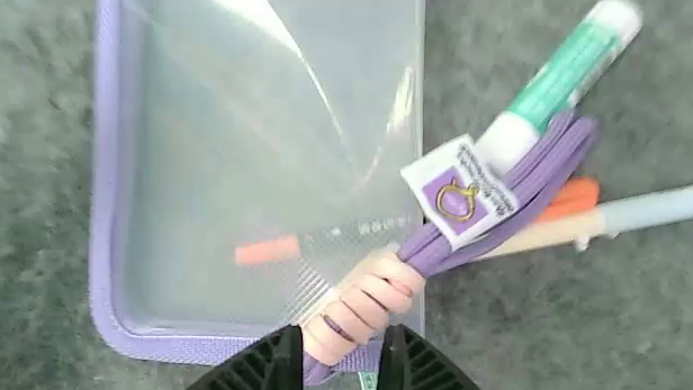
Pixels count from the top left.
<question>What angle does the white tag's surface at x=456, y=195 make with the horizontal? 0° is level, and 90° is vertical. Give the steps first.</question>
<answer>Normal (right, down, forward): [0.03, -0.44, -0.90]
Up: [0.00, -0.21, -0.98]
Result: 14 deg.</answer>
